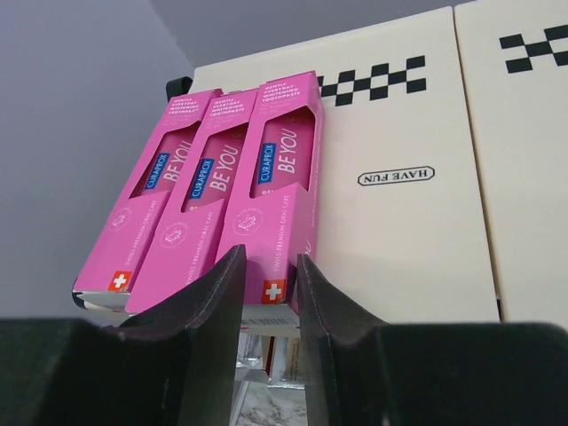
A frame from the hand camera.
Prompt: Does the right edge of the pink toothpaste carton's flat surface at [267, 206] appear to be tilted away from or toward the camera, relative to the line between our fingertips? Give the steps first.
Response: Normal (right, down, forward): (-0.29, -0.59, -0.75)
Line between the fingertips: (1.00, 0.00, -0.01)
Result: toward

